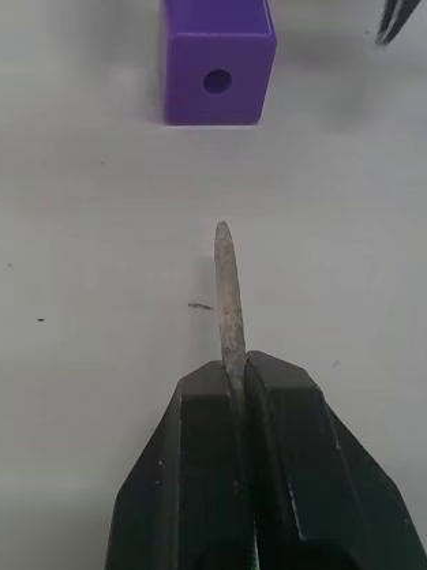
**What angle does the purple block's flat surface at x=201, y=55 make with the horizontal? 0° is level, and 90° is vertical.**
88°.

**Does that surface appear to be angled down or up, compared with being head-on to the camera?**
Down.

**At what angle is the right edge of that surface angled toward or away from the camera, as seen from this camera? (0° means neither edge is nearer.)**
7° away from the camera.

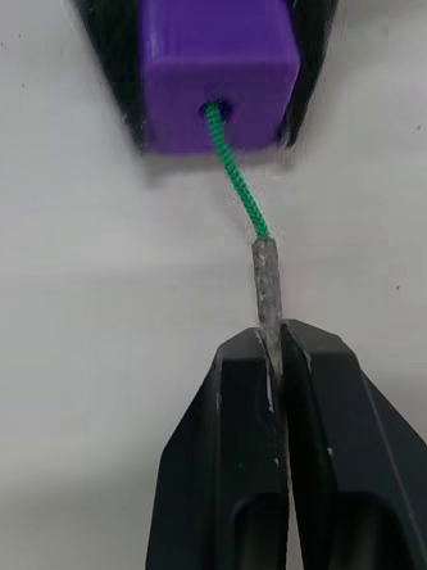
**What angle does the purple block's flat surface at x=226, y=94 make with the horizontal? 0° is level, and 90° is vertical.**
87°.

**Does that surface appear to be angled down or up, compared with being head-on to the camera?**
Down.

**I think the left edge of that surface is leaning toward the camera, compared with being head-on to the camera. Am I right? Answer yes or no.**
Yes.

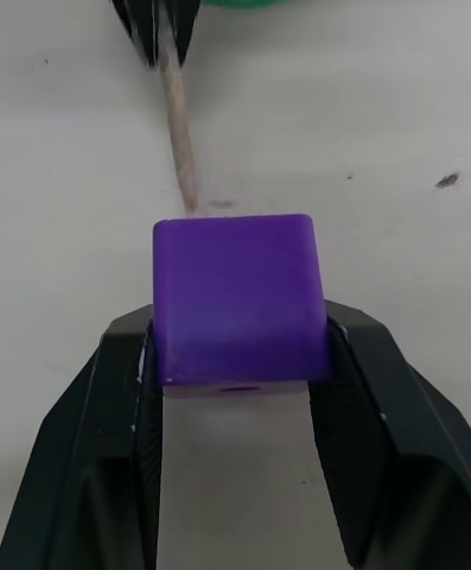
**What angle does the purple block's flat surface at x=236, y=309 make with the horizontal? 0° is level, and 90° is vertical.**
2°.

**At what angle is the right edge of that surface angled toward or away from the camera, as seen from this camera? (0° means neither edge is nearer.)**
2° away from the camera.

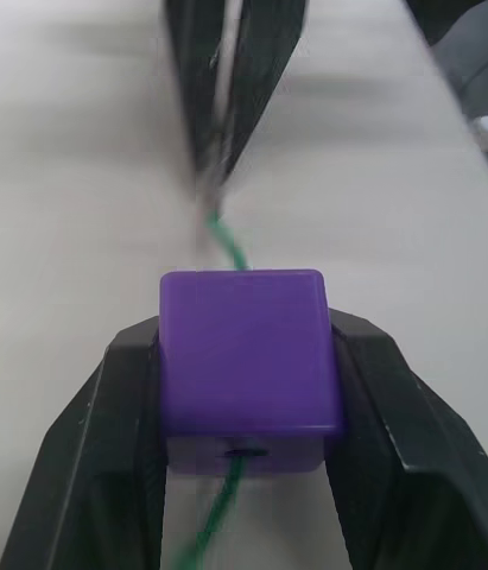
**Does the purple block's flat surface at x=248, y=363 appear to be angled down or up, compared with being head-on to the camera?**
Up.

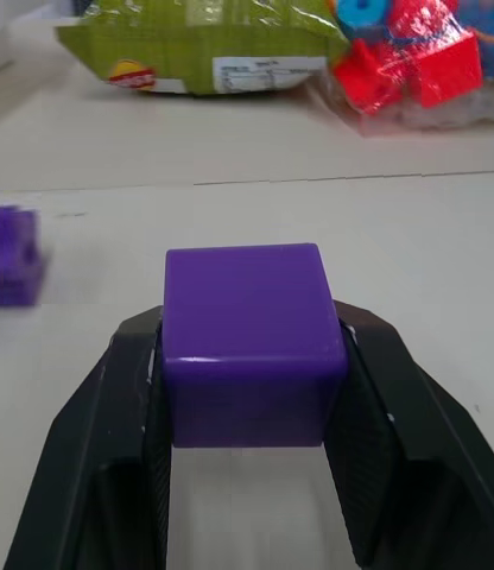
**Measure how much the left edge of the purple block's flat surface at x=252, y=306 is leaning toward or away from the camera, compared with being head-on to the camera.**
4° toward the camera.

